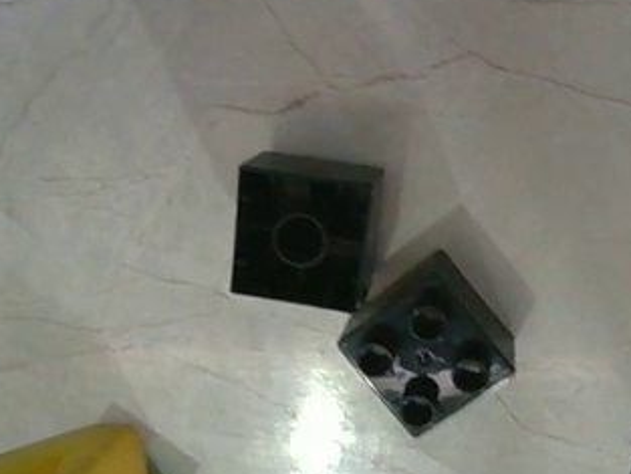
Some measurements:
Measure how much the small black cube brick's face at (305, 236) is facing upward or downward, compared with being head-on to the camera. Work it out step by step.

Normal (right, down, forward): (-0.24, 0.27, -0.93)
Result: down by 16°

